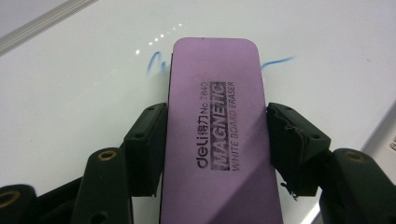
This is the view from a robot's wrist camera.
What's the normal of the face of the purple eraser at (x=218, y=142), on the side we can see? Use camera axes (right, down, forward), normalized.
(0.01, -0.42, -0.91)
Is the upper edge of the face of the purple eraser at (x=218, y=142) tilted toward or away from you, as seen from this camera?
away
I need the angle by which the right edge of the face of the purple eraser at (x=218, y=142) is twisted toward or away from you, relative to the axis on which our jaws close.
away by 1°
